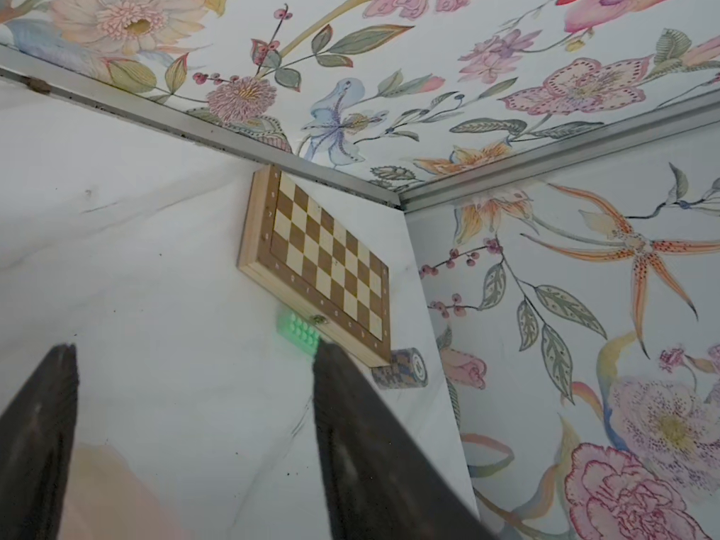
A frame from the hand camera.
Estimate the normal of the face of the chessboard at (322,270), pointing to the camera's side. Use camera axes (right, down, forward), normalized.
x=0.84, y=-0.22, z=-0.50
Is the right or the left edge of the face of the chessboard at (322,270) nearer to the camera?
Left.
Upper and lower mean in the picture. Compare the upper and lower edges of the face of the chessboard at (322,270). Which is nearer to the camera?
Lower.
